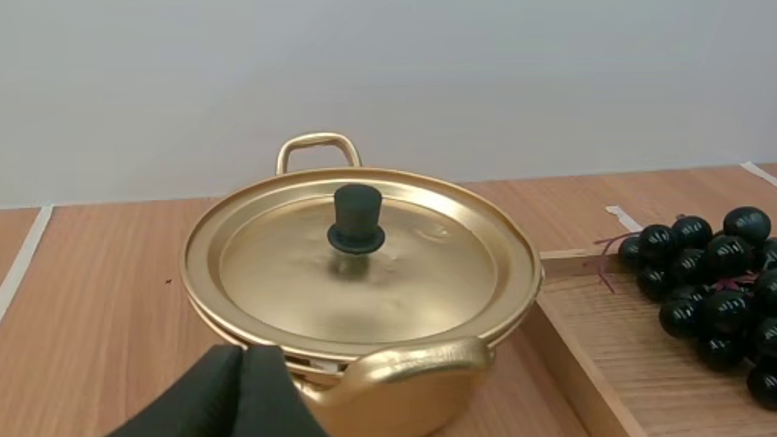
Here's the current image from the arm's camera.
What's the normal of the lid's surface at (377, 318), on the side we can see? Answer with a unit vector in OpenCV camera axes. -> [0.05, -0.87, -0.48]
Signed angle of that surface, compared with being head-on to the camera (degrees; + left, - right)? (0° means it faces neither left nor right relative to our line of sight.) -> -4
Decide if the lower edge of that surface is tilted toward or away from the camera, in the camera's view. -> Toward the camera
